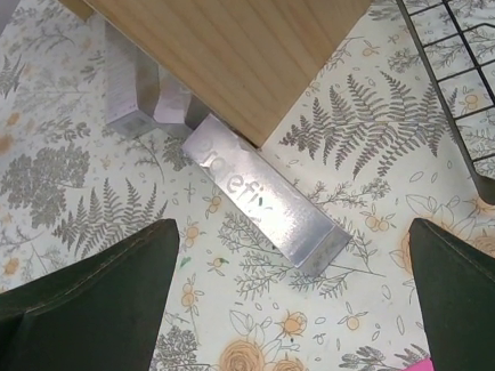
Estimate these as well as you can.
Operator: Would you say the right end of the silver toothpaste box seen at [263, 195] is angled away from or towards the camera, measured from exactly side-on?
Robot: towards
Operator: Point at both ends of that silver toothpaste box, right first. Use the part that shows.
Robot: [330, 262] and [196, 128]
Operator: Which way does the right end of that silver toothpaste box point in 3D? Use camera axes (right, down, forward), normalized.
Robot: x=0.57, y=0.58, z=-0.59
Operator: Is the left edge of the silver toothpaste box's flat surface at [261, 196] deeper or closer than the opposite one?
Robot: deeper
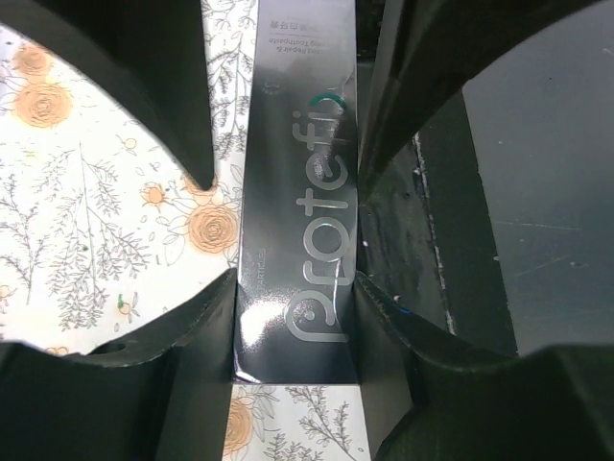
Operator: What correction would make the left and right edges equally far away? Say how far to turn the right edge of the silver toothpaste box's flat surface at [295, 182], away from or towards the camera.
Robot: turn it 4° towards the camera
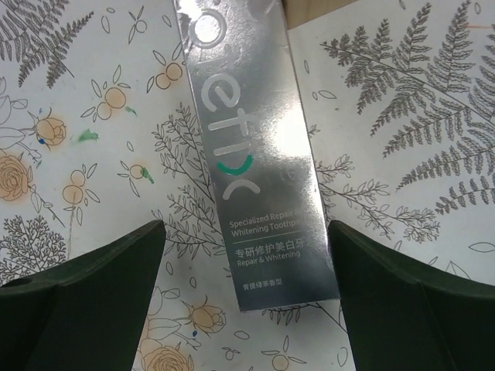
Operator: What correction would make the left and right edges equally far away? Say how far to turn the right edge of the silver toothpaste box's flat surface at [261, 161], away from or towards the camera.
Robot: turn it 5° away from the camera
